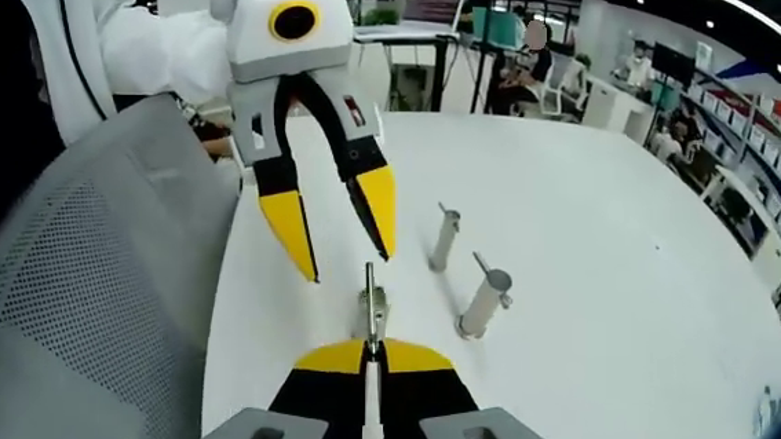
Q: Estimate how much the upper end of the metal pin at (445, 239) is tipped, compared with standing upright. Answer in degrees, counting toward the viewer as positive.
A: 0
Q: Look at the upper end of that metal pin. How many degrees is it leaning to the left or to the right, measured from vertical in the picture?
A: 18 degrees to the right
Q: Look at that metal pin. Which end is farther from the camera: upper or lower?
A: the lower end
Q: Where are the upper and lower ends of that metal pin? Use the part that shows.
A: (455, 207) and (434, 271)
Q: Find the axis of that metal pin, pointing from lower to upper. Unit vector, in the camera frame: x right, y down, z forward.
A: x=0.12, y=-0.76, z=-0.64
